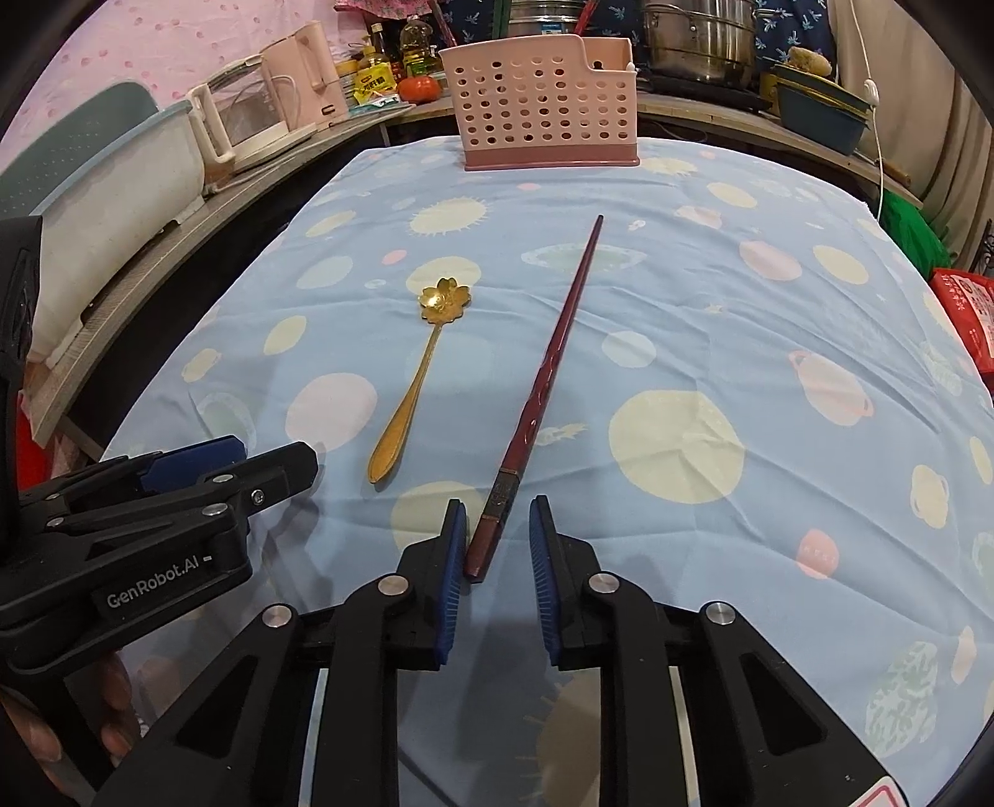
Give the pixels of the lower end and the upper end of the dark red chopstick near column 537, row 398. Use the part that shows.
column 468, row 580 and column 601, row 215
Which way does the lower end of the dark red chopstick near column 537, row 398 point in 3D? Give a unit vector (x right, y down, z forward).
(-0.34, 0.77, -0.54)
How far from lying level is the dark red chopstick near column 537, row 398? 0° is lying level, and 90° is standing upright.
1 degree
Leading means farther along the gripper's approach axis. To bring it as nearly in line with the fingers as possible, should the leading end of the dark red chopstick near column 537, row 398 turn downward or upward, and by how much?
Turn it 42 degrees downward
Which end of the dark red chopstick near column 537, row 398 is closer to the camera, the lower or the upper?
The lower end
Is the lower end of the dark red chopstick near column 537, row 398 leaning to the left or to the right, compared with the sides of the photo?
To the left
